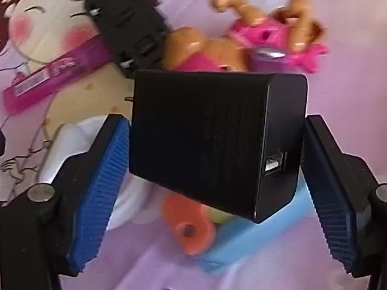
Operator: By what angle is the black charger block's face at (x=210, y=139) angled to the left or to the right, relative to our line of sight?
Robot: left by 35°
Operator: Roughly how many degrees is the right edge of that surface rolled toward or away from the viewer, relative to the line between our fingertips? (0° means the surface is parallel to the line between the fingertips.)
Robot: toward by 35°
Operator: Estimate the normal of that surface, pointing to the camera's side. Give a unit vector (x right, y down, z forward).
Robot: x=-0.60, y=0.09, z=-0.79
